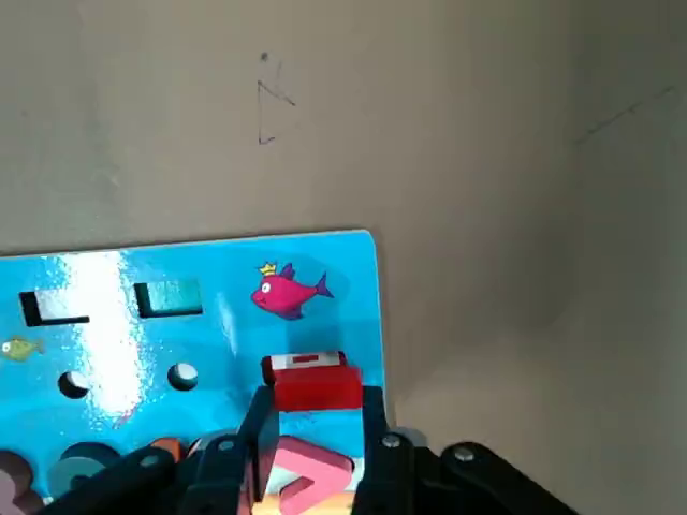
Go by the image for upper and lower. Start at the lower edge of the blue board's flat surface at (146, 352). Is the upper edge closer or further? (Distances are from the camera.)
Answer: Closer.
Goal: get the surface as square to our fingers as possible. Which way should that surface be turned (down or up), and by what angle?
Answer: Turn it 5° up.
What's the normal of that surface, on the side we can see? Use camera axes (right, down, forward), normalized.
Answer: x=-0.01, y=0.19, z=-0.98
